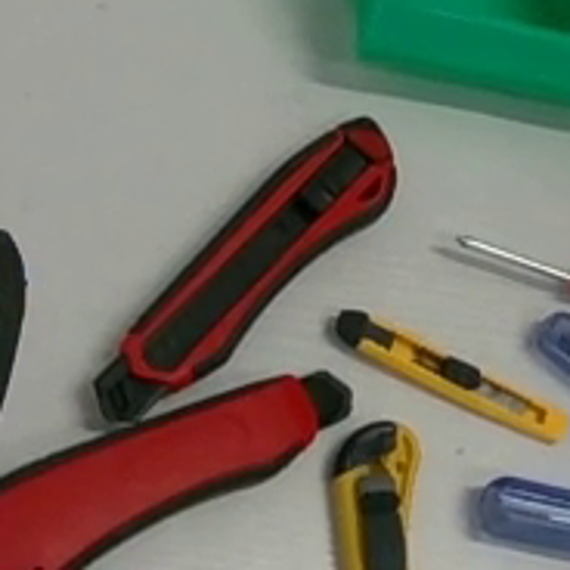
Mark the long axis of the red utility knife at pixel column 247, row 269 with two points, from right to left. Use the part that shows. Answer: column 386, row 135 and column 101, row 410
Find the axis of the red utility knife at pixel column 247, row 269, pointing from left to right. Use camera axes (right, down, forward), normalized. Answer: x=0.62, y=-0.62, z=0.49
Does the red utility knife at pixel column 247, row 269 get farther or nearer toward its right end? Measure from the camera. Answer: farther
